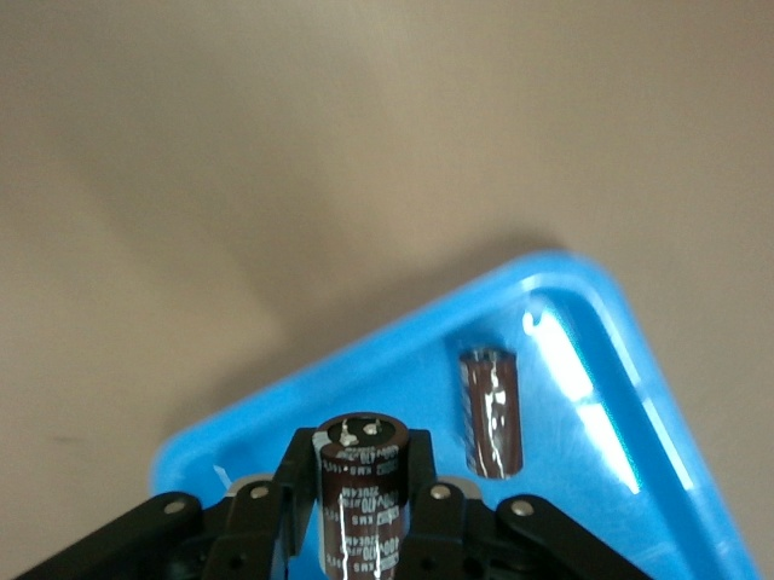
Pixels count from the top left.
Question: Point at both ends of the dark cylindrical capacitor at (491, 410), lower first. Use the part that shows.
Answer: (493, 477) and (490, 347)

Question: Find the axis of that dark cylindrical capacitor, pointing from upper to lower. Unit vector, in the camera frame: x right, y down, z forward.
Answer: x=0.07, y=0.98, z=0.19

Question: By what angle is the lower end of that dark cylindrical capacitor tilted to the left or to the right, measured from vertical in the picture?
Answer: 1 degree right

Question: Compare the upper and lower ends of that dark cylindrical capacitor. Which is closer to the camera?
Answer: upper

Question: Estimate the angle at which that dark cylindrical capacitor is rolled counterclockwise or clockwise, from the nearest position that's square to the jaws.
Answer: 3 degrees CCW

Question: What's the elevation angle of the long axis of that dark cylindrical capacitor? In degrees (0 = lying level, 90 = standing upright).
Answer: 3 degrees

